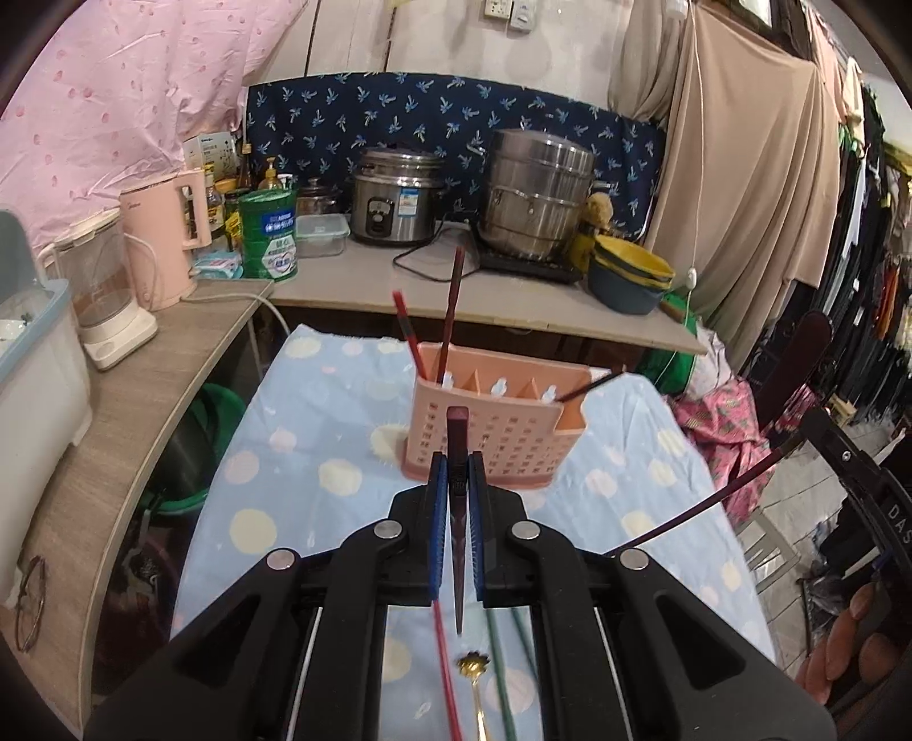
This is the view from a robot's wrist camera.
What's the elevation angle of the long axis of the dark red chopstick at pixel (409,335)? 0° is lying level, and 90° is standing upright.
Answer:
67°
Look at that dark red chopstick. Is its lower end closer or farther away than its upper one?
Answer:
farther away
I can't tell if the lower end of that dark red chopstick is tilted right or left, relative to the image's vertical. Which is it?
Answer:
right
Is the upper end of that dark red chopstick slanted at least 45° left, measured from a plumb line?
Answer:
no
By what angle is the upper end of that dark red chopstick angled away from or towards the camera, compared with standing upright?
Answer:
away from the camera by 5°
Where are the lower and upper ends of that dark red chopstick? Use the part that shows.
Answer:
(424,379) and (394,291)
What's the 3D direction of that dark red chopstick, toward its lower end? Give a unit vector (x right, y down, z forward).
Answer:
(0.21, 0.79, 0.58)
